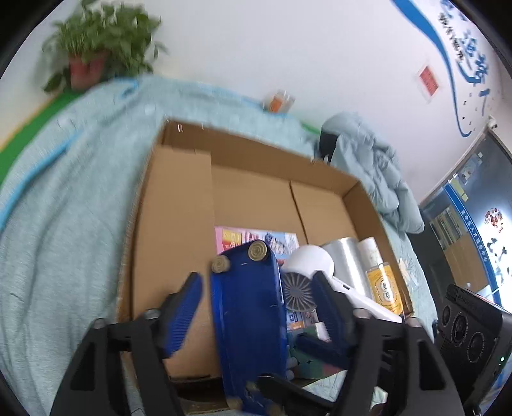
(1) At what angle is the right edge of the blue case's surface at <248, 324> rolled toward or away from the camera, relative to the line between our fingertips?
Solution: toward the camera by 34°
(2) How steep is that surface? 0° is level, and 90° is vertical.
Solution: 58°
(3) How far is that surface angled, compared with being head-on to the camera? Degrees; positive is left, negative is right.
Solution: 35
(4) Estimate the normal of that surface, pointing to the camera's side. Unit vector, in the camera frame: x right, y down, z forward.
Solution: x=-0.55, y=-0.42, z=-0.72
